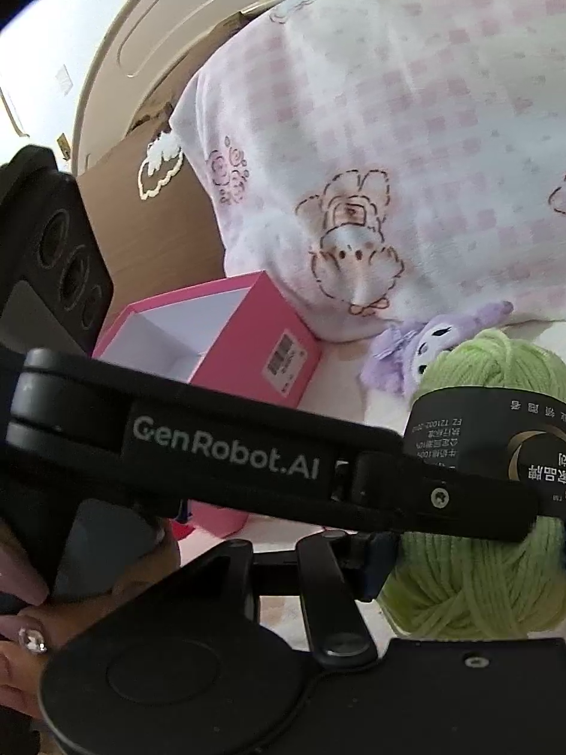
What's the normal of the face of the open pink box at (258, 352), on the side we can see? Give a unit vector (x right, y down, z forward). (0.70, 0.01, -0.72)
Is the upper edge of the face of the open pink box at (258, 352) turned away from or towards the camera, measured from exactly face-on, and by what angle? 2 deg away from the camera
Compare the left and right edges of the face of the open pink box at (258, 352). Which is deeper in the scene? The right edge
